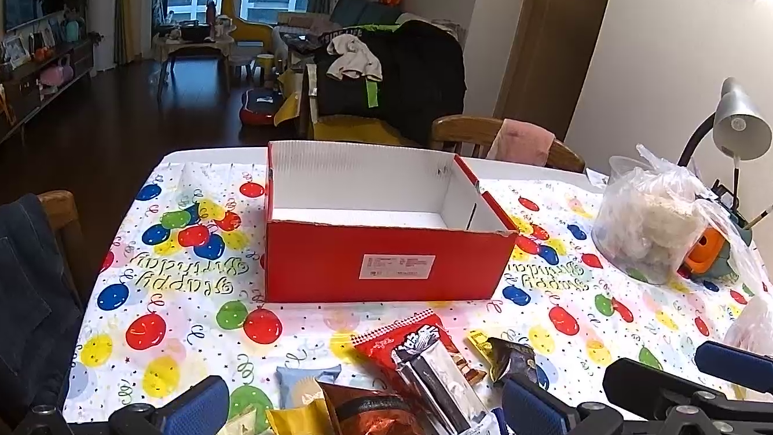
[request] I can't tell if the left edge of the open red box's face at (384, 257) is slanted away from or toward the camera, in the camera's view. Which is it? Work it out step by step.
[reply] Normal (right, down, forward): x=0.20, y=0.58, z=-0.79
Result: Toward the camera.
